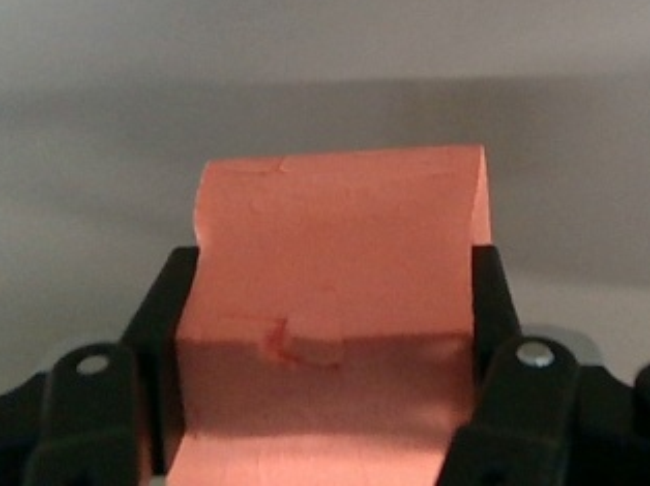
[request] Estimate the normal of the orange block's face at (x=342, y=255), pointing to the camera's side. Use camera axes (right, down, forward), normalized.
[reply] x=-0.11, y=-0.65, z=-0.76
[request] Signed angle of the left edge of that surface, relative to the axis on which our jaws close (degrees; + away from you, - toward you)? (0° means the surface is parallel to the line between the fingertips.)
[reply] 3
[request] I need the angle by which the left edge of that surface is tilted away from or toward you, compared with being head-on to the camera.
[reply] 7° away from me
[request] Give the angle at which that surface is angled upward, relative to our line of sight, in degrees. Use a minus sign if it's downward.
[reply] 40
